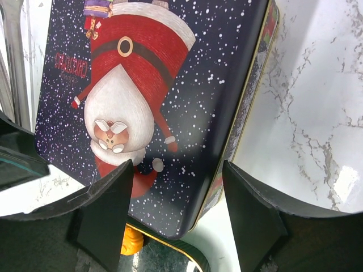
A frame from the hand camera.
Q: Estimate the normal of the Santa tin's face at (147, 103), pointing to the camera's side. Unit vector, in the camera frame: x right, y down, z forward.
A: (-0.45, 0.10, -0.89)
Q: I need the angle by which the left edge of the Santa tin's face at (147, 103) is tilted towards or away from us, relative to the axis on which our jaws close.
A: Away by 27 degrees.
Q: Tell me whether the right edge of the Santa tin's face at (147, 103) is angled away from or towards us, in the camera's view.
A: Towards.
